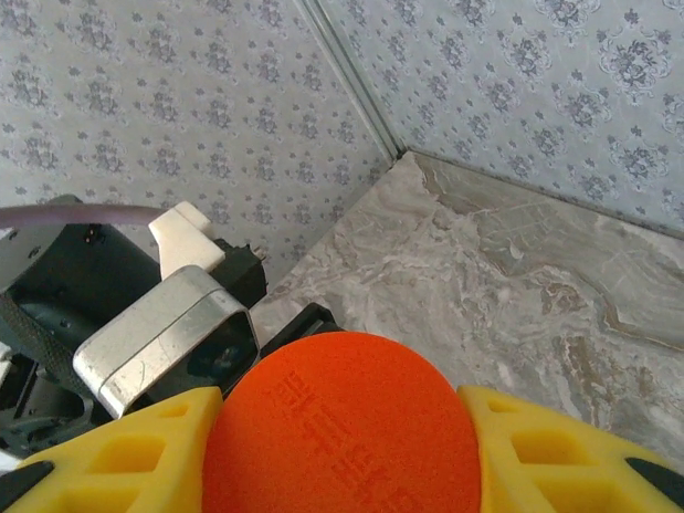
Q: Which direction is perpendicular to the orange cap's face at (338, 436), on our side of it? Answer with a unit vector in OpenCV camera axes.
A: [-0.01, -0.53, -0.85]
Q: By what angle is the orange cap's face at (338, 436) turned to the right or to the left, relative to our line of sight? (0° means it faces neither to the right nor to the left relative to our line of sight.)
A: 1 degree to the left
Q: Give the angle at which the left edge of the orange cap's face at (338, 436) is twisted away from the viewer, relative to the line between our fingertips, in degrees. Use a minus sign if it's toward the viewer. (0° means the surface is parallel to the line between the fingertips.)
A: 1
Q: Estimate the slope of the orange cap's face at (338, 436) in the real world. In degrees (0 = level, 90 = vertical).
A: 29 degrees
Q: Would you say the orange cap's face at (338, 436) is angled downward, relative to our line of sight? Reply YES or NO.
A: NO
